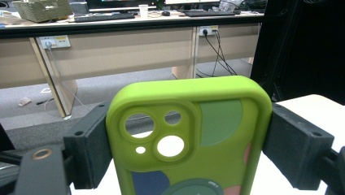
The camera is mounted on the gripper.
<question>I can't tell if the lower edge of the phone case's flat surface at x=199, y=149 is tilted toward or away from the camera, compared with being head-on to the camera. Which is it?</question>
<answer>away from the camera</answer>
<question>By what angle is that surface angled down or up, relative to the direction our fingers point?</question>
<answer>3 degrees down</answer>
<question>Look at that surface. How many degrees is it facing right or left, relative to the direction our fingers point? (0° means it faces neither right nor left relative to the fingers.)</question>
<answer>5 degrees right</answer>
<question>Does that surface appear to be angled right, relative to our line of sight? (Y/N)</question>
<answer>Y</answer>
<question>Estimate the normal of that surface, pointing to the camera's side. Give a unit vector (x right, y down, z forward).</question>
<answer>x=0.08, y=0.35, z=-0.93</answer>
